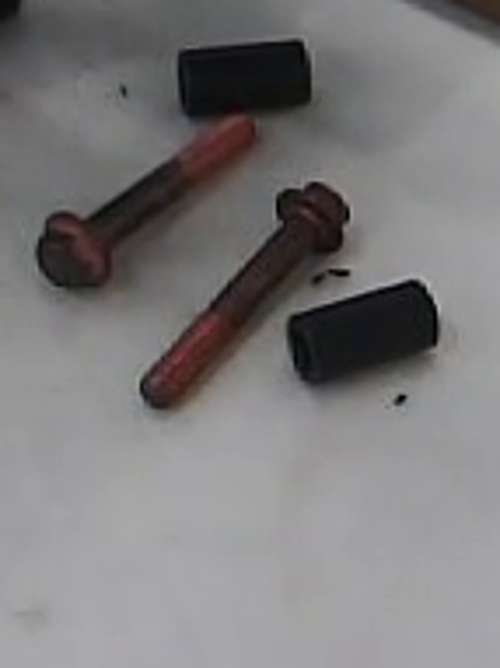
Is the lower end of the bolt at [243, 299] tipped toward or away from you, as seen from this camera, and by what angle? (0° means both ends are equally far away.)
30° toward

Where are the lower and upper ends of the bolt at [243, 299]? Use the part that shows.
[150, 406] and [336, 192]

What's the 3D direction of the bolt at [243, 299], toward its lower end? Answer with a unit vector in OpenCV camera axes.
[-0.57, 0.67, -0.48]

